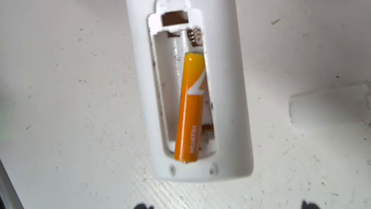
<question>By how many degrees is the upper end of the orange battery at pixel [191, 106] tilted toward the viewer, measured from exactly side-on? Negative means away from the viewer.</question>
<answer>6</answer>
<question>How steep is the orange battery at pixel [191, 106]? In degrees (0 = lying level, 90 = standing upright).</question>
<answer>11 degrees</answer>
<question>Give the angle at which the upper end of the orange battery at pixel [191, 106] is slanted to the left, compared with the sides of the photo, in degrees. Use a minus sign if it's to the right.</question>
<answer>-5</answer>
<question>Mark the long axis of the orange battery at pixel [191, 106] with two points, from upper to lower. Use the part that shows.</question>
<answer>[196, 53] and [186, 163]</answer>
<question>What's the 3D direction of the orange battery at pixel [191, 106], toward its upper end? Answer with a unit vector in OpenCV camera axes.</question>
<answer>(0.09, -0.99, -0.10)</answer>
